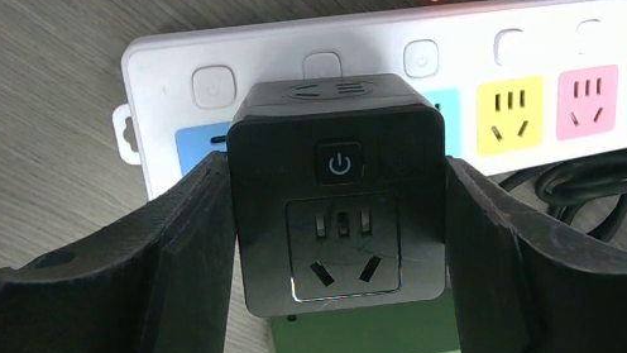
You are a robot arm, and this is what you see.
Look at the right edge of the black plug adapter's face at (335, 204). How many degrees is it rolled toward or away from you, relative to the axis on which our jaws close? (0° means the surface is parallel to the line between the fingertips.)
Away from me by 5 deg.
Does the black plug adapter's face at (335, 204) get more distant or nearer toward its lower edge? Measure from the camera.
More distant.
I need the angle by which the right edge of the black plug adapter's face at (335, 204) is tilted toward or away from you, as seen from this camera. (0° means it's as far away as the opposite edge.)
Away from me by 4 deg.
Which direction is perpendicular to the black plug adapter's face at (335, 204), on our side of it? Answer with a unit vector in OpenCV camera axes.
[0.03, 0.31, -0.95]
